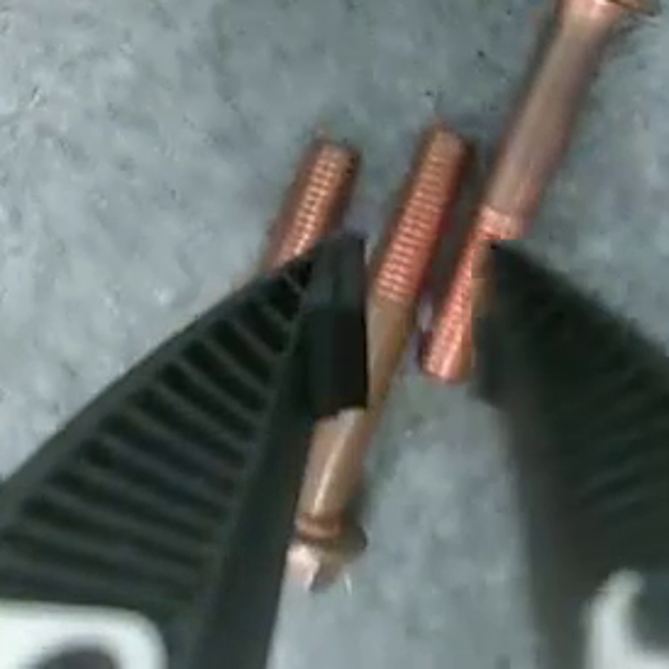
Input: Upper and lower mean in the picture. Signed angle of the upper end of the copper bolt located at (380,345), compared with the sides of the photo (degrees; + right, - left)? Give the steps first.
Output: Ends: upper (450,129); lower (303,584)
Result: 18
